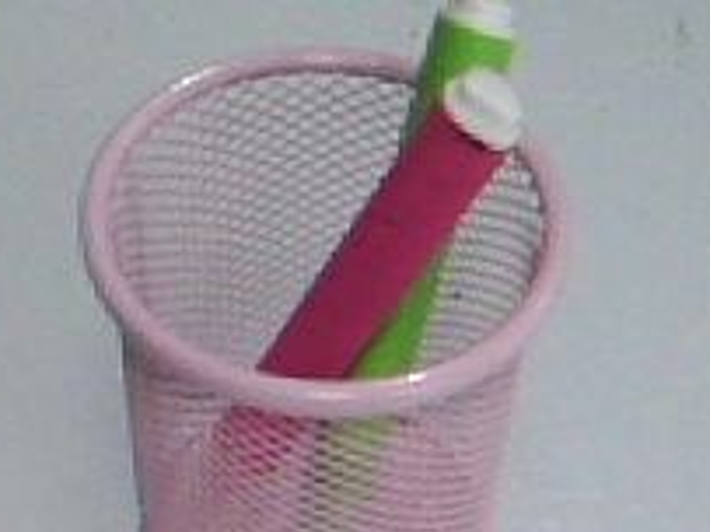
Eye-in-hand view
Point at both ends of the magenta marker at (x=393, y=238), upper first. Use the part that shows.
(x=505, y=77) and (x=288, y=390)
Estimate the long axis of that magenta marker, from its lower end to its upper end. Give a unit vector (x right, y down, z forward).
[0.47, -0.65, -0.60]
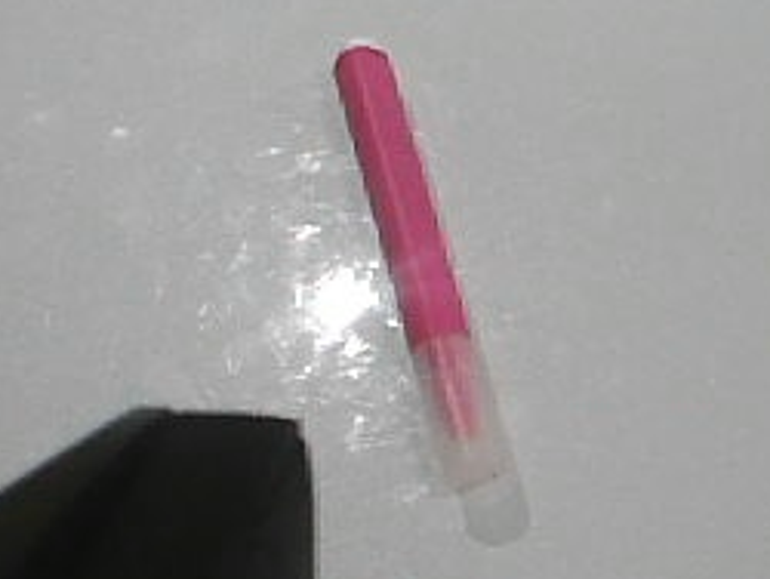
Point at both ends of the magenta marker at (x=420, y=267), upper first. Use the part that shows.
(x=355, y=46) and (x=485, y=488)
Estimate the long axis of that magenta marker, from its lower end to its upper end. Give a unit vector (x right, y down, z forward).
[-0.24, -0.87, 0.43]
